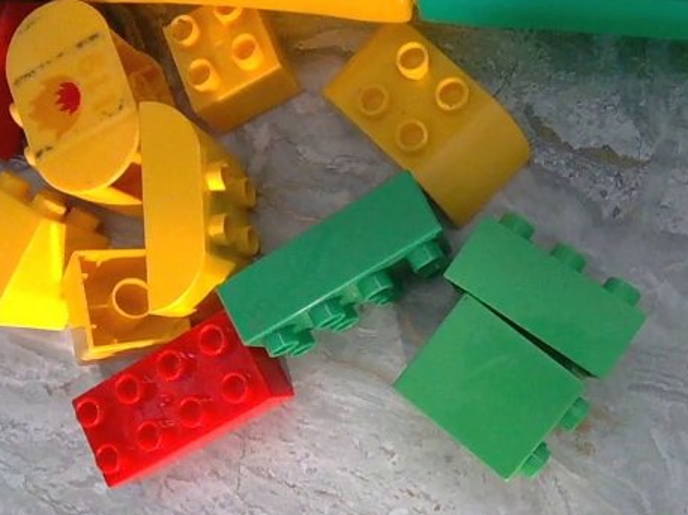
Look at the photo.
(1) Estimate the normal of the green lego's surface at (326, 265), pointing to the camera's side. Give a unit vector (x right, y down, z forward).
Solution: (-0.28, -0.19, -0.94)
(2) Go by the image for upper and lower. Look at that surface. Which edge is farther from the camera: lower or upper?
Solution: upper
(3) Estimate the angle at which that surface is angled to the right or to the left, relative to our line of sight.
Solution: 18 degrees left
